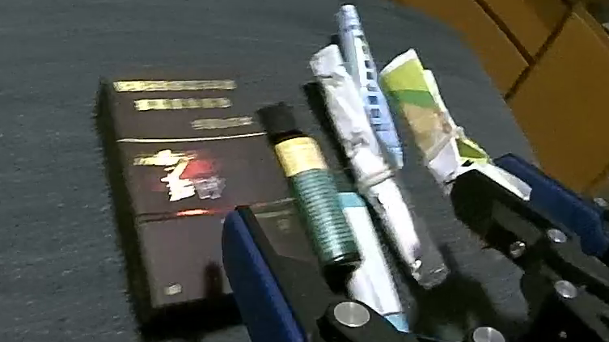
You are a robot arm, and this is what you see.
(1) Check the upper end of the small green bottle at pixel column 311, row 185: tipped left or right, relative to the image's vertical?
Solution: Left
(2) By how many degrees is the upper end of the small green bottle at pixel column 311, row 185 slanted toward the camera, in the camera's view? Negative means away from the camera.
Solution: -23
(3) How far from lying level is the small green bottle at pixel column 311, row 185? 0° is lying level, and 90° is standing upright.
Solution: 0 degrees
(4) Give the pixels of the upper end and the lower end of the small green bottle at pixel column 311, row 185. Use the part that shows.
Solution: column 271, row 103 and column 347, row 269
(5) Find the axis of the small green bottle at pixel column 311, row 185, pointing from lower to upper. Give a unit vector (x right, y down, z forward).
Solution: [-0.40, -0.82, 0.41]
